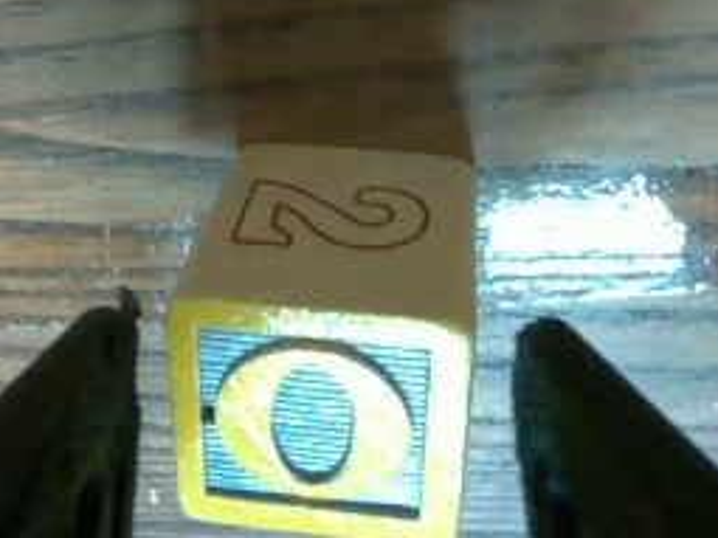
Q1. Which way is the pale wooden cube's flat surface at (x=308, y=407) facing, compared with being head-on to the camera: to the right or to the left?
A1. left

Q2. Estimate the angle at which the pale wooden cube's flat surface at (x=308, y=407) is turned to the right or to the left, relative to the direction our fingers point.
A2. 7 deg left

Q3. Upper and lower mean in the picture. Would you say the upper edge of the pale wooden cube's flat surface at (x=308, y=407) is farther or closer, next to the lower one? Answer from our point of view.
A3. closer

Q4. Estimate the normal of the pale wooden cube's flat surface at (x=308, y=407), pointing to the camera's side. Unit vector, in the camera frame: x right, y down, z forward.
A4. x=-0.11, y=0.54, z=-0.83

